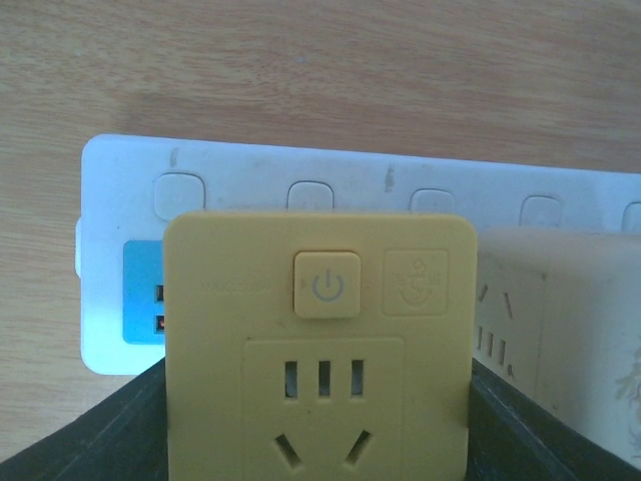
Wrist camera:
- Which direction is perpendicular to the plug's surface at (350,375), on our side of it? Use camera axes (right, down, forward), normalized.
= [0.08, 0.06, -1.00]
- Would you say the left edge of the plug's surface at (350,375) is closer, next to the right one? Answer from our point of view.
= yes
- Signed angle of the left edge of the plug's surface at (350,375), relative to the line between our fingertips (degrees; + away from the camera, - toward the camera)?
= -5
